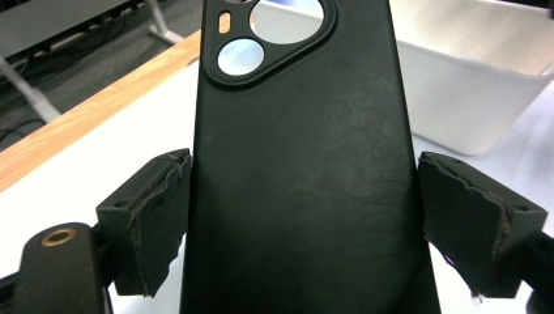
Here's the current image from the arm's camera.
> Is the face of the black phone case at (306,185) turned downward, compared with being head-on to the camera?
no
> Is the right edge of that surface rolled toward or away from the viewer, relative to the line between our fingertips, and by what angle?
7 degrees toward
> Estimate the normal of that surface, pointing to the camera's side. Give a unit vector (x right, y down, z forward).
(-0.12, -0.24, -0.96)
